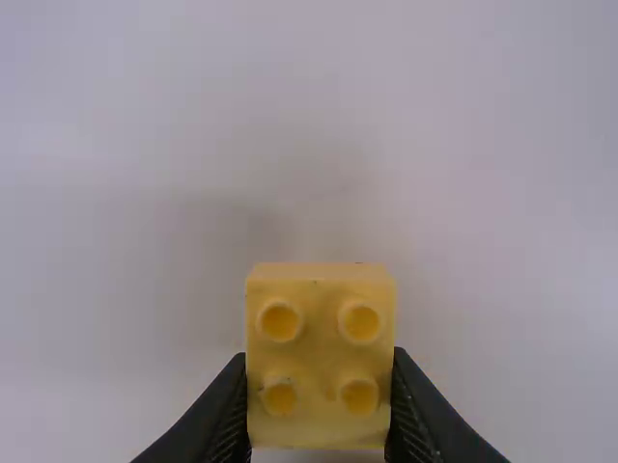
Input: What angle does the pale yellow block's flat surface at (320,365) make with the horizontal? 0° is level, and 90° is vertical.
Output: 6°
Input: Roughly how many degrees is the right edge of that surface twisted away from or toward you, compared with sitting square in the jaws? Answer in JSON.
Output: {"direction": "none", "degrees": 0}
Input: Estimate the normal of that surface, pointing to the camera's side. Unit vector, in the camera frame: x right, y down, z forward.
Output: (-0.02, 0.05, -1.00)
